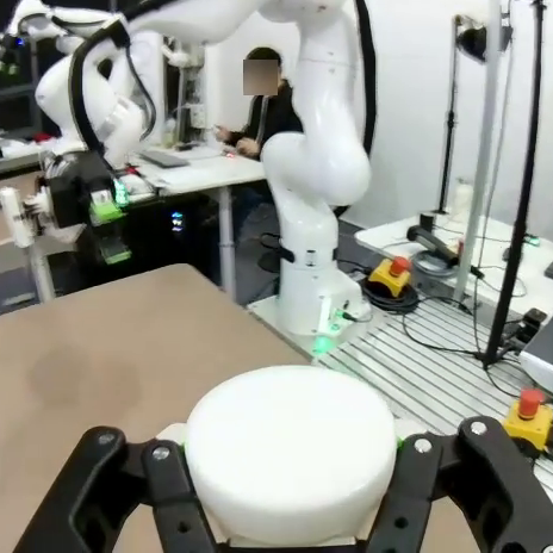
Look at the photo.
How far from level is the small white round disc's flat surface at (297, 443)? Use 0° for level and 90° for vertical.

5°

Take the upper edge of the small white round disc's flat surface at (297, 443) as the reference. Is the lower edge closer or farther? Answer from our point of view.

closer

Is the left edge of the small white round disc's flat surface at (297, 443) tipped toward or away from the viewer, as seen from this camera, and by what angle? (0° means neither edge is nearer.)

away by 4°

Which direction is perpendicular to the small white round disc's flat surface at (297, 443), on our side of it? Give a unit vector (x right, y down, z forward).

(-0.07, -0.91, -0.40)

